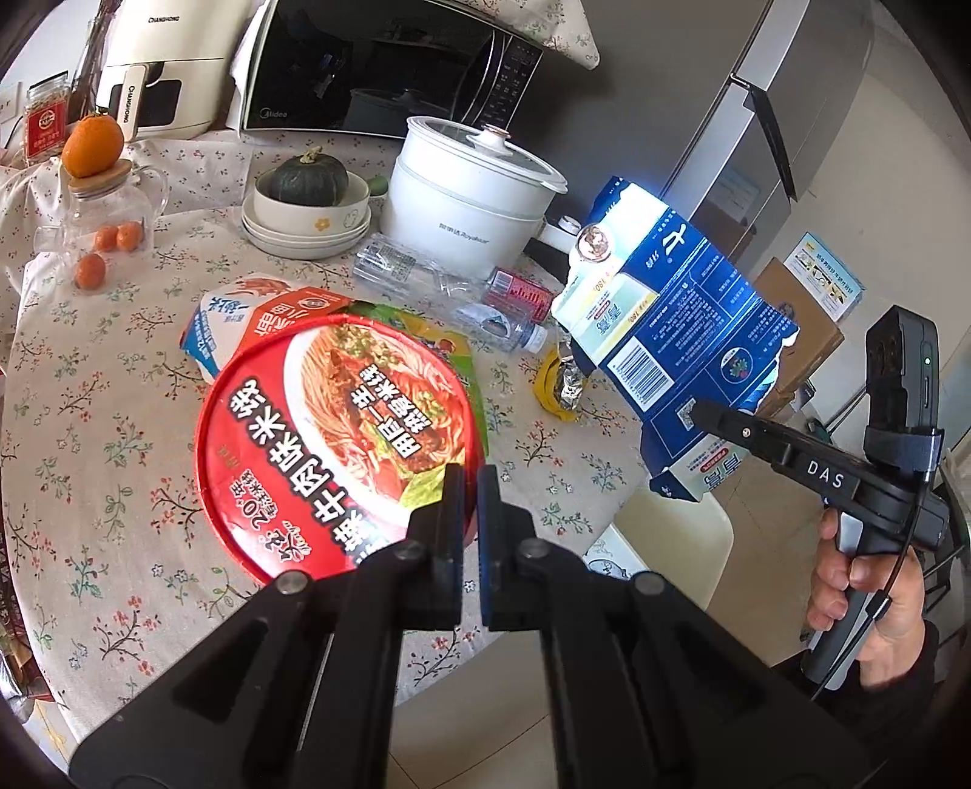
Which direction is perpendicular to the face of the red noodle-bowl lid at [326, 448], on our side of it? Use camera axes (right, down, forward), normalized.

x=0.02, y=-0.31, z=-0.95

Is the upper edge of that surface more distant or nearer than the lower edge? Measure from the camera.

More distant

